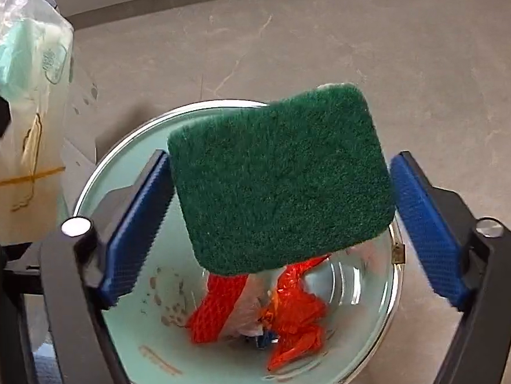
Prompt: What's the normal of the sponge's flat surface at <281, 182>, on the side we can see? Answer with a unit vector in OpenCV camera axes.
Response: [0.00, 0.05, -1.00]

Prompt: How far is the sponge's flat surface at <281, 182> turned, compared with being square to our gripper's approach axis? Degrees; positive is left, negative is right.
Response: -4

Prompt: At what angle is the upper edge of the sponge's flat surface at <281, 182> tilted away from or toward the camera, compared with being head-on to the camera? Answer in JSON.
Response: {"direction": "toward", "degrees": 1}

